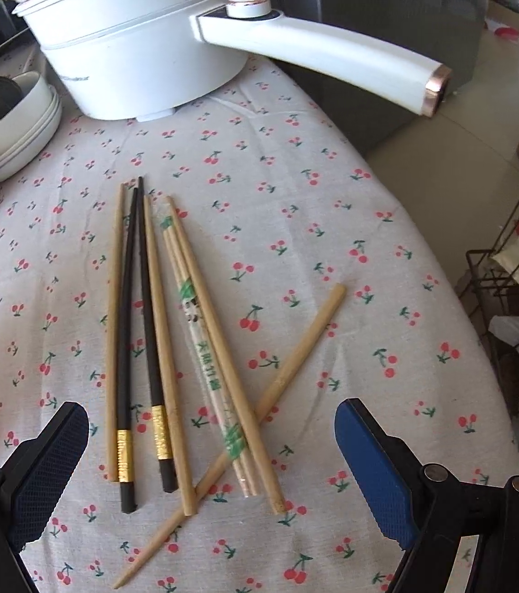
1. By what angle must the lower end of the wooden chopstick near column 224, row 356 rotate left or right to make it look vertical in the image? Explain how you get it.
Ends: lower column 281, row 514; upper column 169, row 197
Result: turn it left by 20°
